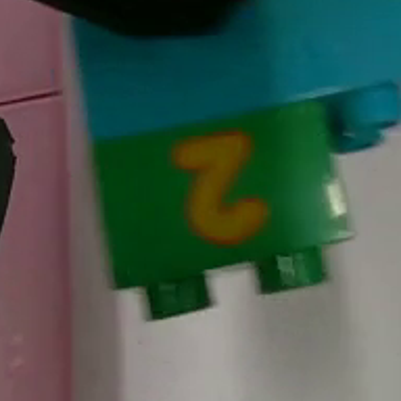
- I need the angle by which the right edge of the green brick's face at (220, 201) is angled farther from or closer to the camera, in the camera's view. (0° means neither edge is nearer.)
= 0°
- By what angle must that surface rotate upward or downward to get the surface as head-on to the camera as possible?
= Turn it 1° downward
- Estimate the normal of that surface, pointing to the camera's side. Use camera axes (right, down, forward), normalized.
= (-0.03, -0.03, -1.00)
